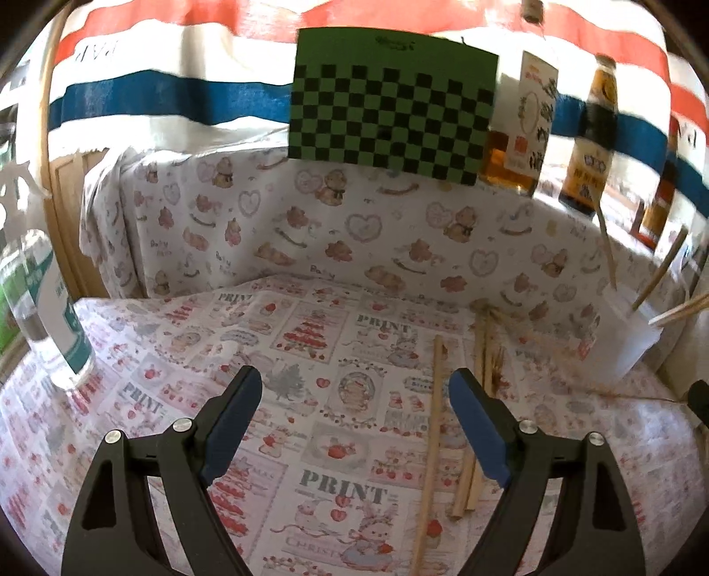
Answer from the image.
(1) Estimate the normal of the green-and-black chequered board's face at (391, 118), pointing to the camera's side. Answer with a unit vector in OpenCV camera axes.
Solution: x=-0.16, y=0.59, z=-0.79
